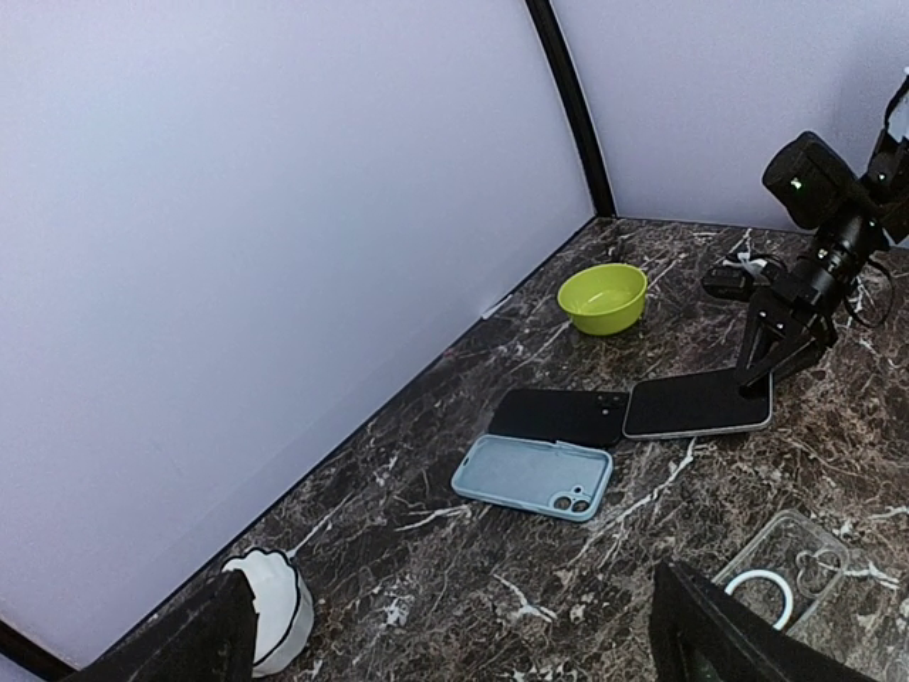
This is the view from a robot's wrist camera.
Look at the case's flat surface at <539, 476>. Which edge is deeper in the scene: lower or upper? The upper edge
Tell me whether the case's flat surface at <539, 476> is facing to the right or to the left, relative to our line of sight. To the left
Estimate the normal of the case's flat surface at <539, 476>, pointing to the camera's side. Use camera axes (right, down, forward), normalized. x=-0.36, y=-0.77, z=-0.53
